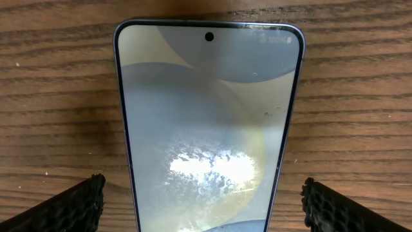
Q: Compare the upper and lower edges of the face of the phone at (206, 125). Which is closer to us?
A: upper
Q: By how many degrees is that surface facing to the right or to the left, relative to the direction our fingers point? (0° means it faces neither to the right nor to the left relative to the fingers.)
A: right by 1 deg
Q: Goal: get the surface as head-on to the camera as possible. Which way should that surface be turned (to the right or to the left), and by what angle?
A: turn it left by 1 deg
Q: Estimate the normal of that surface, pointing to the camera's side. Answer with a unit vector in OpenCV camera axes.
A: [0.02, 0.37, -0.93]
